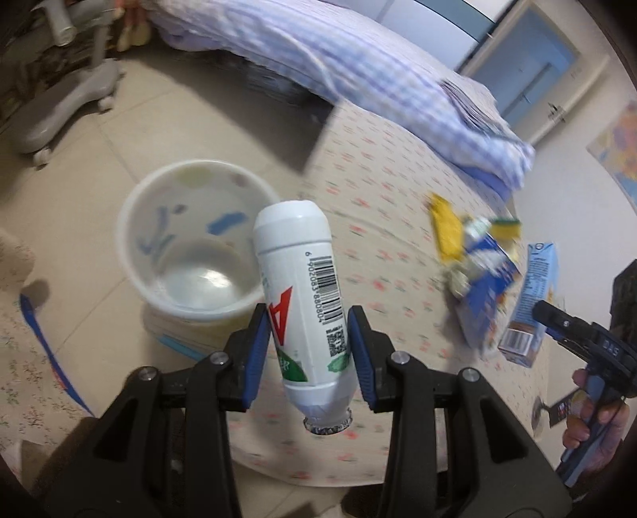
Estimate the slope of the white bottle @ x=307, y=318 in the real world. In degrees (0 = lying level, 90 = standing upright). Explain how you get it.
Ends: upper x=284, y=201; lower x=332, y=433
Axis, lower to upper (right, down, forward): (-0.20, -0.98, 0.08)
Up: (0.38, -0.39, -0.84)
Result: 14°
